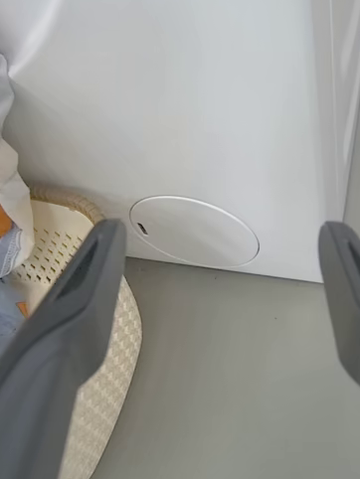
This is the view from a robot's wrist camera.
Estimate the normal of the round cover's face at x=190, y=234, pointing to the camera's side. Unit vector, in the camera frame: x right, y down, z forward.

(-0.27, 0.86, -0.43)

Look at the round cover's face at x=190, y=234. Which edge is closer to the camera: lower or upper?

the upper edge

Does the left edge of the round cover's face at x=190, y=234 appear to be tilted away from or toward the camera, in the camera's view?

away from the camera

